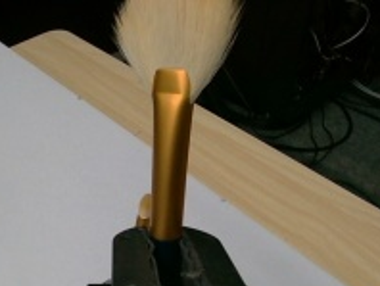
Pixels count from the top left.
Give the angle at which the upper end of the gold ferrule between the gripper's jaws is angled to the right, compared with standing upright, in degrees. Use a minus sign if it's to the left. 3
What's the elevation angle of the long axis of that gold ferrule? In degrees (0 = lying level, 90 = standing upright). 63°
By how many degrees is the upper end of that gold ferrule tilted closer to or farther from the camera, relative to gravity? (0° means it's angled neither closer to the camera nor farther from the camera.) farther by 27°
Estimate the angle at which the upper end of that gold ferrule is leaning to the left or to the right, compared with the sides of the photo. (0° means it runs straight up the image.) right by 3°
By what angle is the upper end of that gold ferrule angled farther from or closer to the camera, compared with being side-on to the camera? closer by 15°
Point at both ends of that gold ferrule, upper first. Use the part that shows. (175, 69) and (167, 241)
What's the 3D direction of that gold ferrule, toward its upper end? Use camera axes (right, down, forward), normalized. (0.05, -0.98, -0.21)
